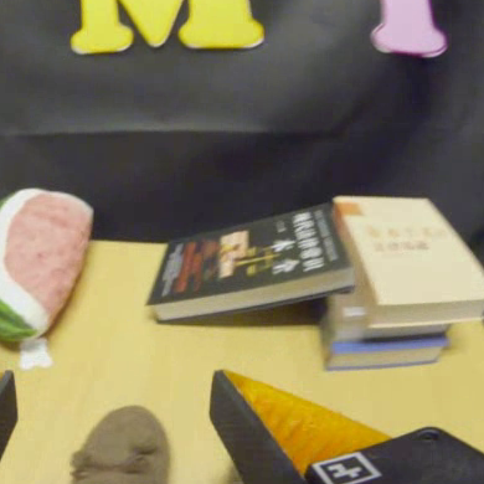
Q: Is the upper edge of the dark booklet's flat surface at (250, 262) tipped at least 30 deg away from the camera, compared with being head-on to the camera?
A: yes
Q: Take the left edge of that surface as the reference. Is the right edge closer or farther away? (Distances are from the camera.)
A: closer
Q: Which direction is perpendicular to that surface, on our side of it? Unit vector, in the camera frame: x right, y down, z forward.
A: [-0.30, -0.78, -0.55]
